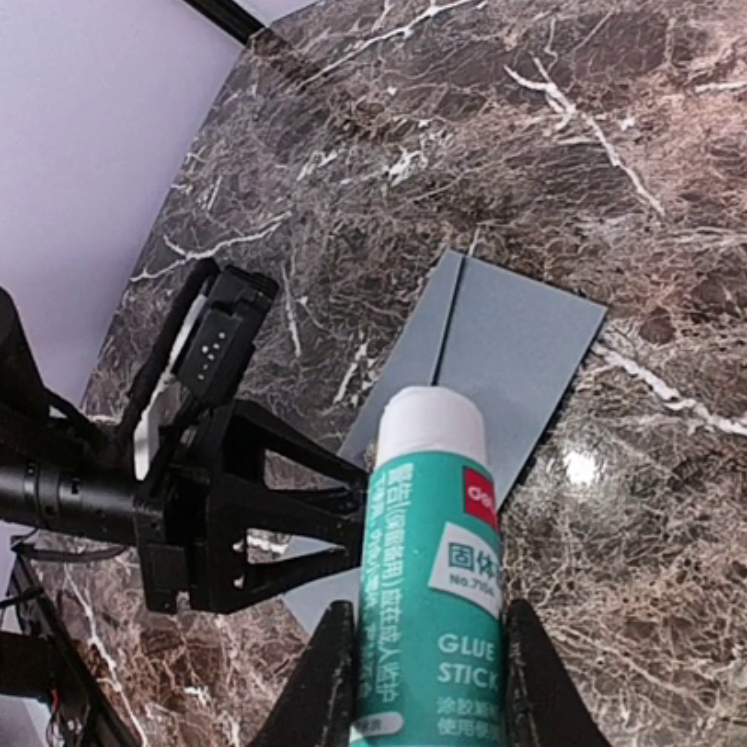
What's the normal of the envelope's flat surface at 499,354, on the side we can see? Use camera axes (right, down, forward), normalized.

[-0.67, -0.32, -0.67]

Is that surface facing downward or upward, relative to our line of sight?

Upward

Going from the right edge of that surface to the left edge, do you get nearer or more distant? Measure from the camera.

More distant

